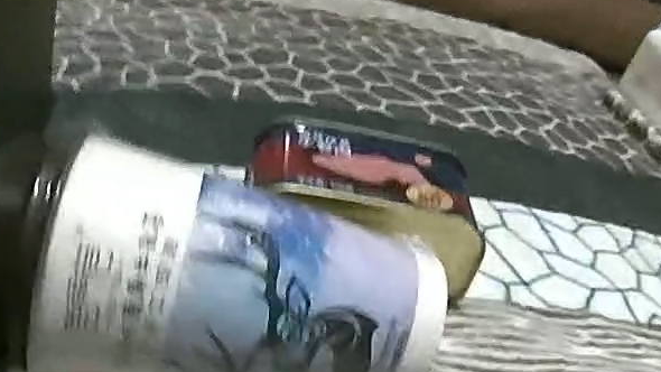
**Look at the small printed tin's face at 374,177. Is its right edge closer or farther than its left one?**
farther

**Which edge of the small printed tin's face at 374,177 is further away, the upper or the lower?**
the upper edge

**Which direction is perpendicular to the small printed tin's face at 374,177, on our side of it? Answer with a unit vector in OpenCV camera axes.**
(0.23, -0.83, -0.50)

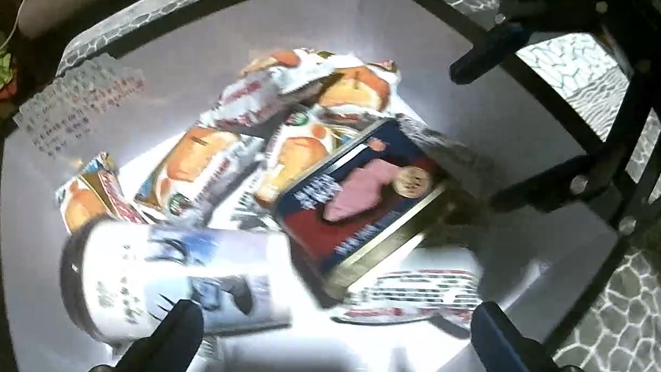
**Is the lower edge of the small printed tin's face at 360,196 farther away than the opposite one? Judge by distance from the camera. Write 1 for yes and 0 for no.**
0

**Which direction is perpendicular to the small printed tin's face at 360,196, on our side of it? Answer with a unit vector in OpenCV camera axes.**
(-0.20, -0.47, -0.86)

